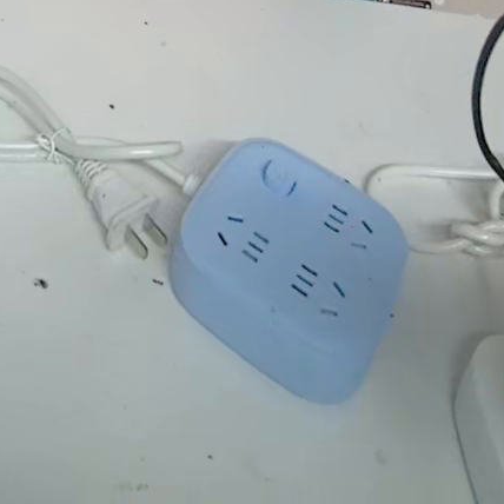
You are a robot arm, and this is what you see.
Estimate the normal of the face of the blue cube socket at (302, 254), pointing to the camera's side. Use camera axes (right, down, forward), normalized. (0.23, -0.65, -0.73)
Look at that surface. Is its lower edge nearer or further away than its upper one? nearer
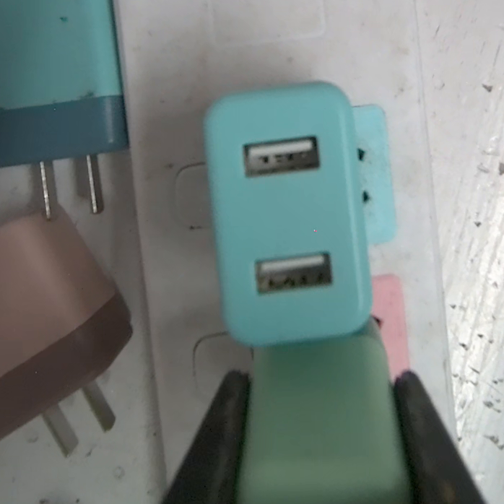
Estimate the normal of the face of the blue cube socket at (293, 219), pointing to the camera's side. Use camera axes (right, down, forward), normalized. (-0.11, 0.24, -0.96)
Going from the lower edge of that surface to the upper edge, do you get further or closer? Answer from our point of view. closer
